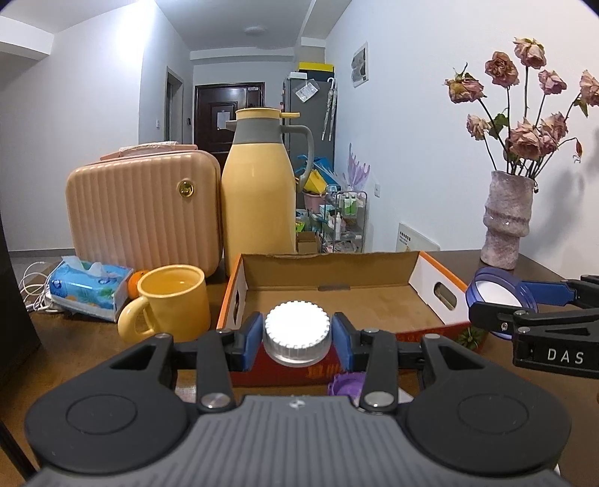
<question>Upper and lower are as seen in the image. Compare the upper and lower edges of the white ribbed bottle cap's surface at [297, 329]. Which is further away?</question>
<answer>upper</answer>
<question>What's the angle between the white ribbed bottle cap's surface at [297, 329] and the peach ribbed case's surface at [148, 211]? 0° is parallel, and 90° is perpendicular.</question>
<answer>79°</answer>
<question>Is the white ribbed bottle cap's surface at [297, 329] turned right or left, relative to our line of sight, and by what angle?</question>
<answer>3° left</answer>
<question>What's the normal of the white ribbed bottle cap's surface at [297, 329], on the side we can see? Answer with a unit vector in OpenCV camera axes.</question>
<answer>x=-0.03, y=-0.86, z=-0.51</answer>
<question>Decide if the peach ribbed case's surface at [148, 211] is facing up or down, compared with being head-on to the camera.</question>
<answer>down</answer>
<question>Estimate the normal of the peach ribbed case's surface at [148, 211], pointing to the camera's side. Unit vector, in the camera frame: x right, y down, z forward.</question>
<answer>x=0.19, y=0.32, z=-0.93</answer>
